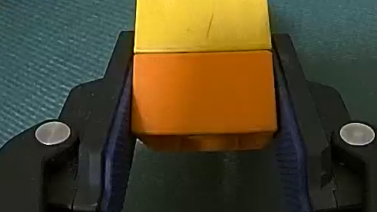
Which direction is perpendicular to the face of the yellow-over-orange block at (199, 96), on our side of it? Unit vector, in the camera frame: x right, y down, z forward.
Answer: (-0.08, -0.17, -0.98)
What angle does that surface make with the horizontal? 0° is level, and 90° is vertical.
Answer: 13 deg
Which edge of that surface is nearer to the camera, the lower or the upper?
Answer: the lower edge
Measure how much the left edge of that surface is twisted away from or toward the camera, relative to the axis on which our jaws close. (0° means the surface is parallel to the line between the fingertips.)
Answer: away from the camera by 3 deg
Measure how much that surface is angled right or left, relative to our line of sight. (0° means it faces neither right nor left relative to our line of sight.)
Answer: left by 3 deg
